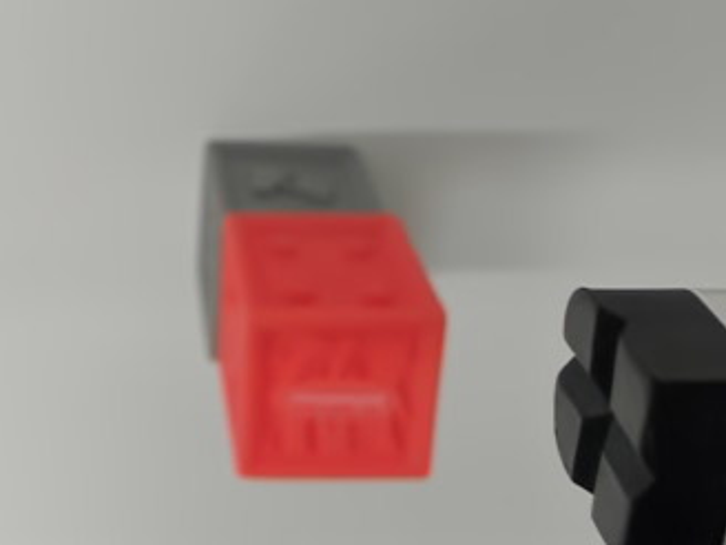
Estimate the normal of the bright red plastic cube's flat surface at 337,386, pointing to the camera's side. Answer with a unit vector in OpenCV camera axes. x=0.19, y=0.51, z=-0.84
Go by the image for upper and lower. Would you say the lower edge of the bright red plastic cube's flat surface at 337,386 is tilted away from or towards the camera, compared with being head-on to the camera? Away from the camera.
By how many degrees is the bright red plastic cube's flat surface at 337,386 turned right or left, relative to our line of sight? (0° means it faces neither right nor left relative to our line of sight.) Right by 12 degrees.
